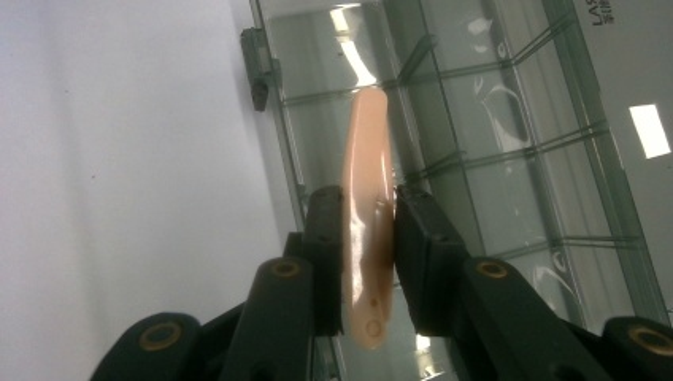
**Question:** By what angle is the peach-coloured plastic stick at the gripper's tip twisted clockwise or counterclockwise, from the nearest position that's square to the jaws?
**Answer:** 1 degree counterclockwise

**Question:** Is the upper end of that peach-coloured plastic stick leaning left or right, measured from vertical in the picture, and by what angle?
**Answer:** 0 degrees

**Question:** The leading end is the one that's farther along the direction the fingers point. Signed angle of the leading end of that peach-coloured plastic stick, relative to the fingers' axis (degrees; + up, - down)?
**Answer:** 71

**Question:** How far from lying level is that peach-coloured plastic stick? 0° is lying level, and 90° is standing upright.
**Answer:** 4 degrees

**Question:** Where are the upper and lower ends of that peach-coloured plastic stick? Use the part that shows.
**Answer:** [369, 88] and [370, 348]

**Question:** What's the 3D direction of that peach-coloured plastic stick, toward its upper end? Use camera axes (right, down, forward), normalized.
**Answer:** x=0.00, y=-1.00, z=0.03

